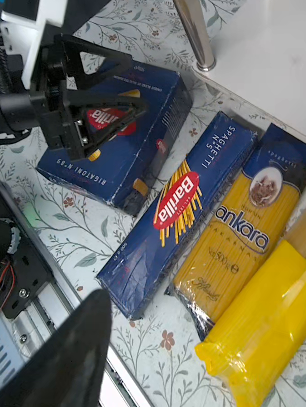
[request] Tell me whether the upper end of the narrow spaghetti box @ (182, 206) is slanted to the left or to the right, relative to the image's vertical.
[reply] right
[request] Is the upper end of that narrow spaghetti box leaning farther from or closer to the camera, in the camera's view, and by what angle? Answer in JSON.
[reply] {"direction": "farther", "degrees": 4}
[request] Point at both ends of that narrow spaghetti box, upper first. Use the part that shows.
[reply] (240, 121) and (113, 306)
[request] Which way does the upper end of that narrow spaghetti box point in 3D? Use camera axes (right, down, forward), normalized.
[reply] [0.60, -0.80, 0.01]
